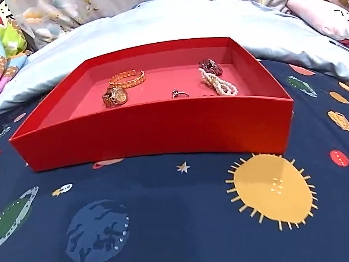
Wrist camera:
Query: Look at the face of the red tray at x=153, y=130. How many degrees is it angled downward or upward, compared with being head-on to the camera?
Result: 36 degrees down
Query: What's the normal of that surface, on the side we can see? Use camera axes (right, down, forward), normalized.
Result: [-0.04, 0.59, -0.81]
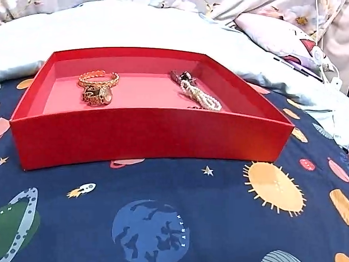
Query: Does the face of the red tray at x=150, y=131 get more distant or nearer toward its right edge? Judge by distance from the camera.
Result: More distant
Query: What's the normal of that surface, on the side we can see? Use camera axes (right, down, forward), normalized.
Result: [0.25, 0.56, -0.79]
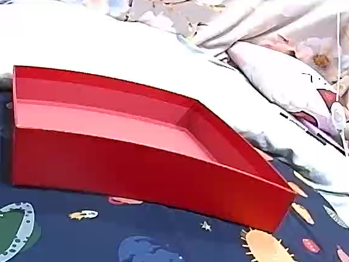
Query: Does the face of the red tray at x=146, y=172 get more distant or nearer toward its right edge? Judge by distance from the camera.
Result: More distant
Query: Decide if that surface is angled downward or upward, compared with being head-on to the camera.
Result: Down
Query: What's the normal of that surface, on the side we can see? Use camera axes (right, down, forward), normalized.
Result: [0.31, 0.40, -0.86]
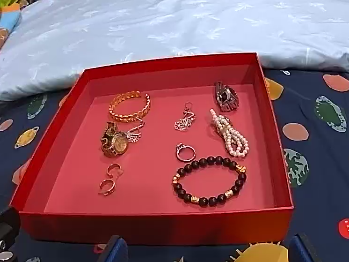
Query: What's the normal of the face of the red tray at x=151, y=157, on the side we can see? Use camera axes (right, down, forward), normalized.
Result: [-0.16, -0.74, -0.65]
